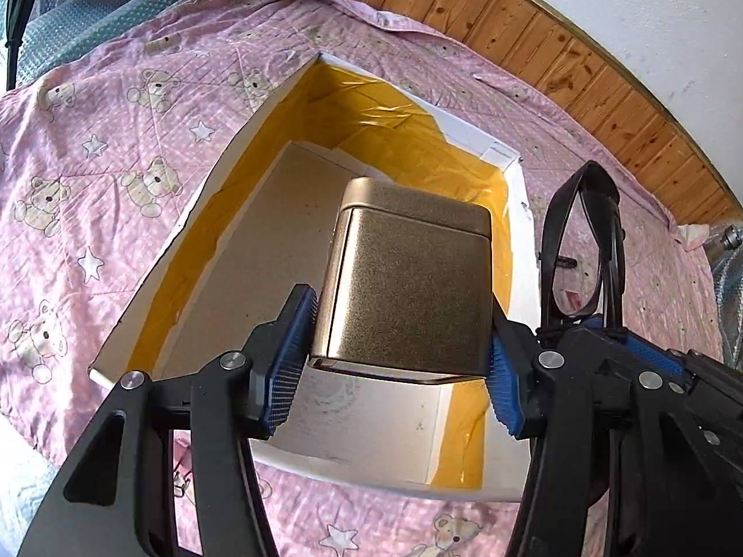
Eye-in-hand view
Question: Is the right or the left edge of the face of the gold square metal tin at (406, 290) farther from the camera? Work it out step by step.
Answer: Normal (right, down, forward): (0.12, -0.23, -0.97)
Result: right

